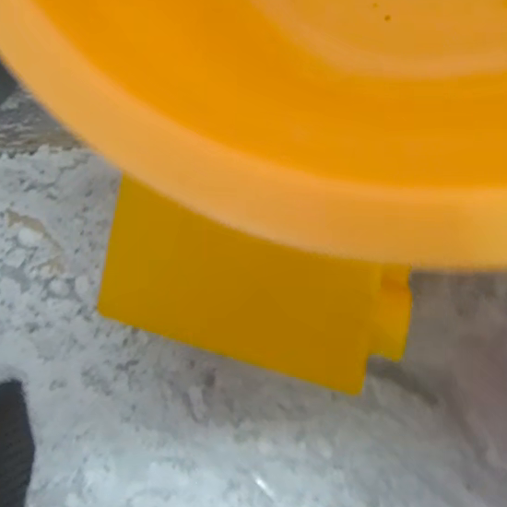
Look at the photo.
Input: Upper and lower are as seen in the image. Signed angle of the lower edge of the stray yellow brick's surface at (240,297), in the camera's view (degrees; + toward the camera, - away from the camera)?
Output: -17
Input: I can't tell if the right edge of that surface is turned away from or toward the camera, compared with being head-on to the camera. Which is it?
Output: Toward.
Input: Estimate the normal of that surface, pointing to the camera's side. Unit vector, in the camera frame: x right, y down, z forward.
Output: [-0.22, 0.23, -0.95]
